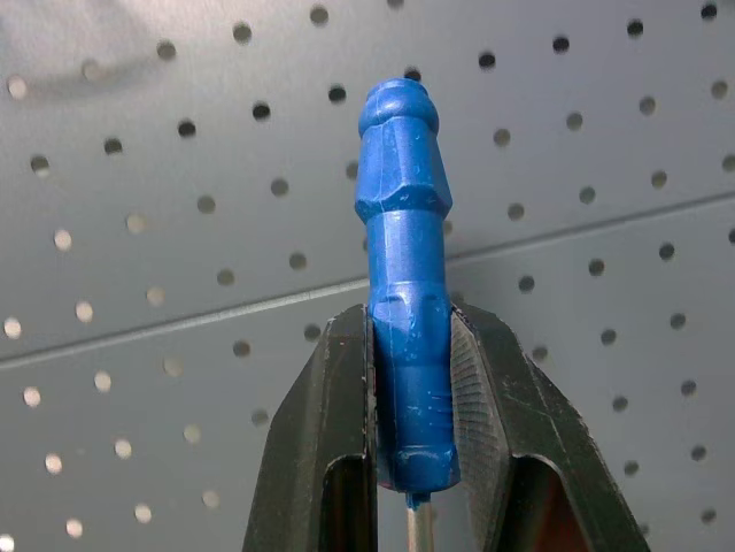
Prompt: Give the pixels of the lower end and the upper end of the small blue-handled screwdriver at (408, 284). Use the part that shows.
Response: (418, 494) and (397, 78)

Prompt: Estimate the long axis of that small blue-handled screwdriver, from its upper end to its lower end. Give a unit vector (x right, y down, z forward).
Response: (0.02, 0.95, -0.30)

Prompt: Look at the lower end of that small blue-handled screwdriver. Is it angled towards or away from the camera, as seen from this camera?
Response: towards

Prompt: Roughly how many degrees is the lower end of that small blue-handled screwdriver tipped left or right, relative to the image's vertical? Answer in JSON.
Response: {"direction": "right", "degrees": 3}

